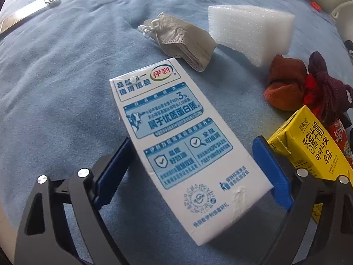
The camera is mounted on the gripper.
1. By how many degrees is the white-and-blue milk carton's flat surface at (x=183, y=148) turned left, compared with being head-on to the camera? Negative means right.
-5
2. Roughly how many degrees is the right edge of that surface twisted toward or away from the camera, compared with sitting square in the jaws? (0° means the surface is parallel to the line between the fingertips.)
away from the camera by 7°
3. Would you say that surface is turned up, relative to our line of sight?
yes
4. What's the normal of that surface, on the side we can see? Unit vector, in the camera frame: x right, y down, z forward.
(0.05, -0.34, -0.94)
